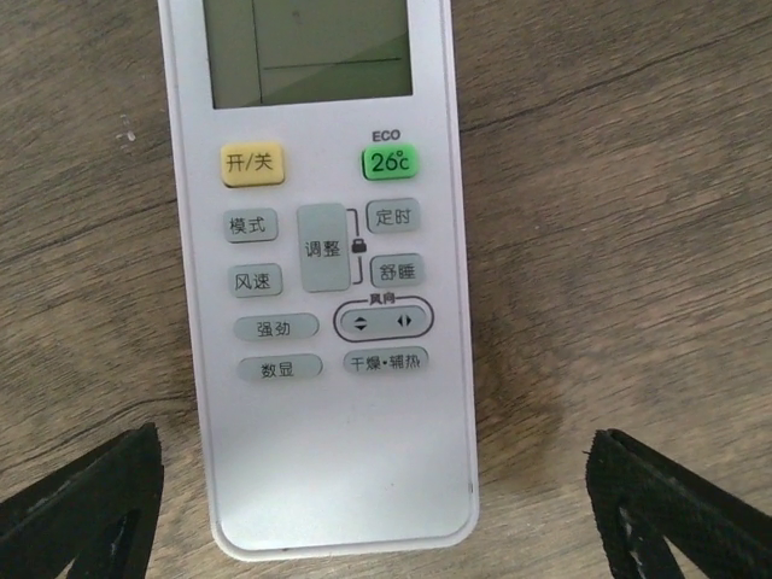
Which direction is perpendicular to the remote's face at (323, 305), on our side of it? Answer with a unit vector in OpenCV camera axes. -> (0.02, 0.05, -1.00)
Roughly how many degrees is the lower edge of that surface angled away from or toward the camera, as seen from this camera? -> Away by 5 deg
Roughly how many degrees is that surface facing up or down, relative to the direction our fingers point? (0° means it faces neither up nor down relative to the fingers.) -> Up by 22 deg
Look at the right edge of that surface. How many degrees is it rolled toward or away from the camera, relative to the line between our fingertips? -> Away by 2 deg
